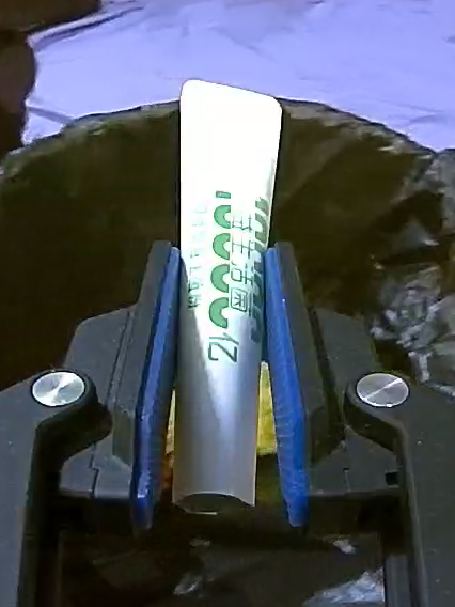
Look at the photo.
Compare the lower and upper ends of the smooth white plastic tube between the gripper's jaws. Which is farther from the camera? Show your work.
Ends: upper (x=232, y=81); lower (x=209, y=510)
Axis, lower to upper (right, down, forward): [0.04, -0.92, 0.38]
Result: The upper end.
